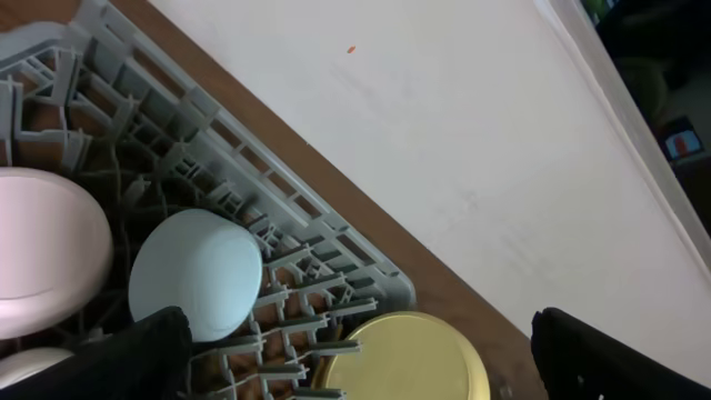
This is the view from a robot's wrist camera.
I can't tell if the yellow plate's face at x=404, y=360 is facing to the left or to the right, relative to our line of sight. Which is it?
left
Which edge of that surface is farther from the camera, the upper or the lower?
upper
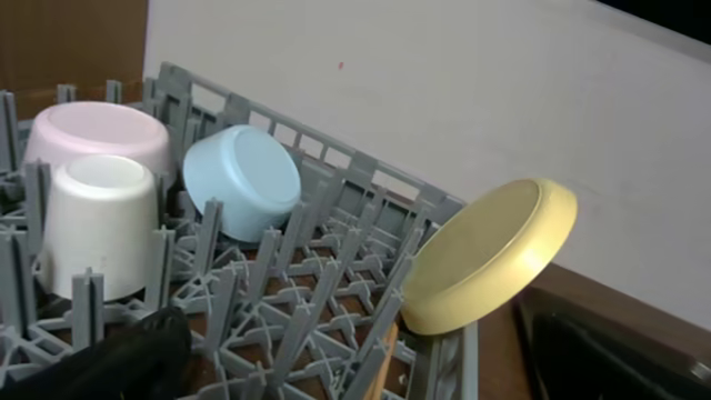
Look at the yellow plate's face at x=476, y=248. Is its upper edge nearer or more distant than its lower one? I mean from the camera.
more distant
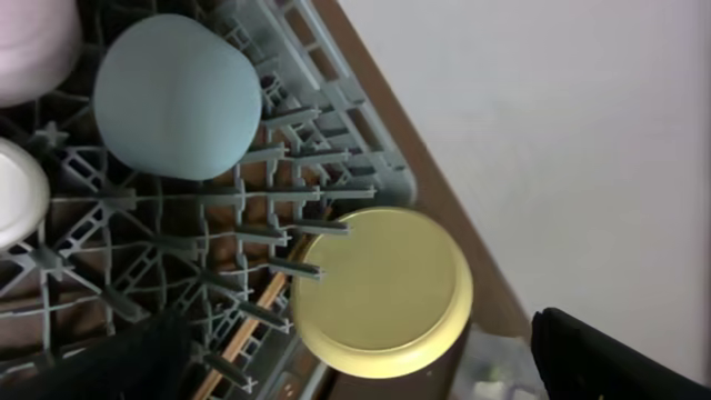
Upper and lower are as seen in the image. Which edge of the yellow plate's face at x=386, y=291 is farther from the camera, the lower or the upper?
upper
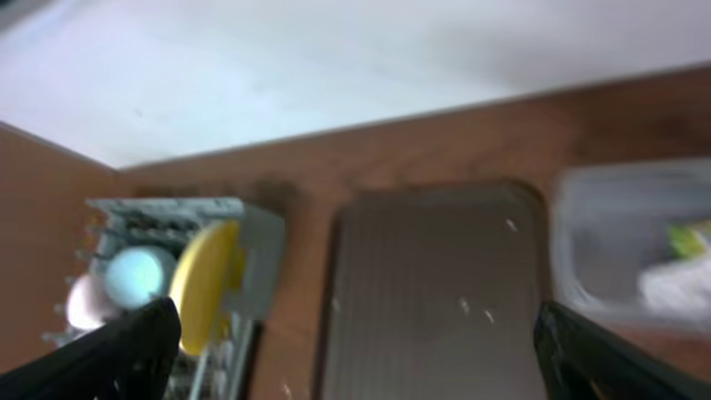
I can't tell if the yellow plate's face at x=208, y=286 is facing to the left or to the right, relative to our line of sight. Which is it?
right
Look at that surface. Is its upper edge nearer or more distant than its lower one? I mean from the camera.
nearer
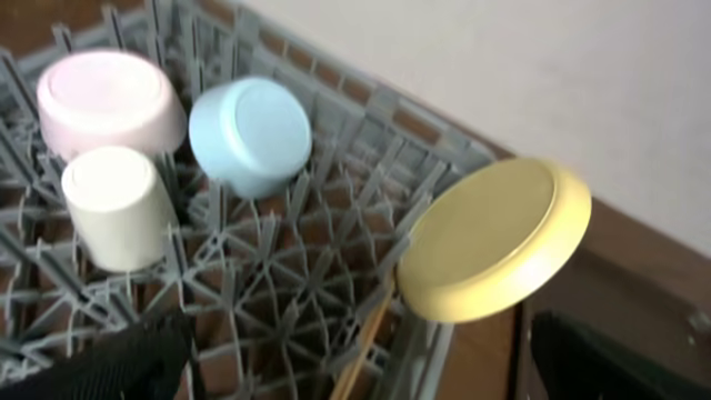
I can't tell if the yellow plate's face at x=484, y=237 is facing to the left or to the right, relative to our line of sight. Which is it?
left
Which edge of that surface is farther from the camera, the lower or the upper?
upper
